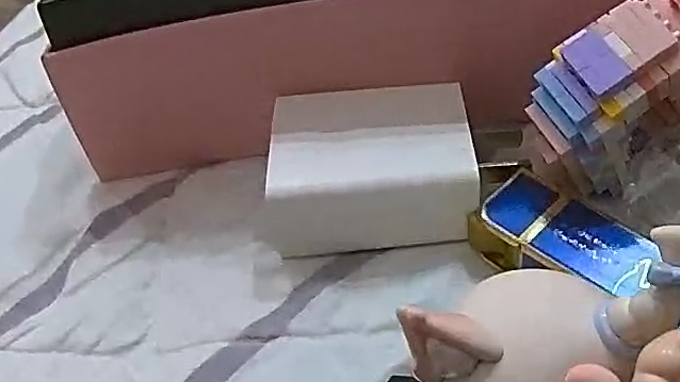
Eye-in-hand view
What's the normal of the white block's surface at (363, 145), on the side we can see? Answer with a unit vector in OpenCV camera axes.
[-0.12, -0.68, -0.73]

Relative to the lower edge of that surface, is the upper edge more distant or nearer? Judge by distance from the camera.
more distant

